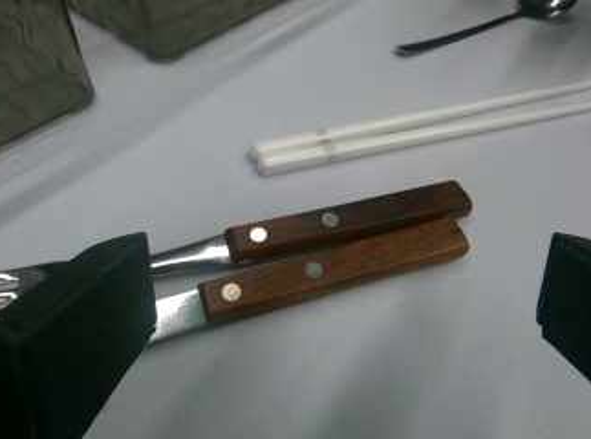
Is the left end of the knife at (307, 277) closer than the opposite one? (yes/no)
yes
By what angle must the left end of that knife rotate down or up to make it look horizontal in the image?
turn it up by 16 degrees
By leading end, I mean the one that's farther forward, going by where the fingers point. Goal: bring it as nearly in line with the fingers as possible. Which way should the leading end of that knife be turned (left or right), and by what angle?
turn it left by 70 degrees
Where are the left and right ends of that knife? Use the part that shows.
(146, 323) and (463, 231)
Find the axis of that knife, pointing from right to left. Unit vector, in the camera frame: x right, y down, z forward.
[-0.94, 0.23, -0.26]
